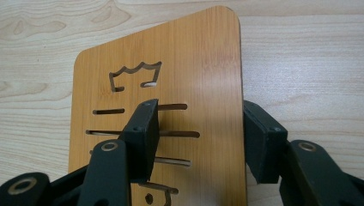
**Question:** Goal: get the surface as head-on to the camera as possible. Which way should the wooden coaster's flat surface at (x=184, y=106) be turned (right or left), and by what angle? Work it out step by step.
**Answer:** Normal (right, down, forward): [-0.43, -0.11, -0.89]
Result: turn it 25 deg right

